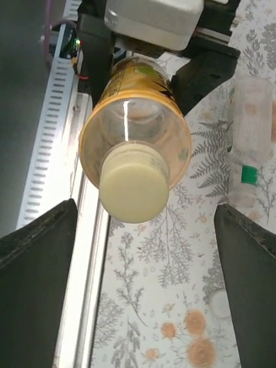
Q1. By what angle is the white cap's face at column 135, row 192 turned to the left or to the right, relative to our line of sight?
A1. 1° to the right

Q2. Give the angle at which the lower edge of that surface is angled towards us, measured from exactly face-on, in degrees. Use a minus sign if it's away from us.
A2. -30

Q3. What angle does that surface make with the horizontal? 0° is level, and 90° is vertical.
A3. 42°

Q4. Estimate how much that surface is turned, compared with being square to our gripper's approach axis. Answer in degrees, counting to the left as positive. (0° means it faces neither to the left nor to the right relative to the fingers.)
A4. -4

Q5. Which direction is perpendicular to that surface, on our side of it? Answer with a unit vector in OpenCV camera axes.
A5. x=0.02, y=0.47, z=-0.88

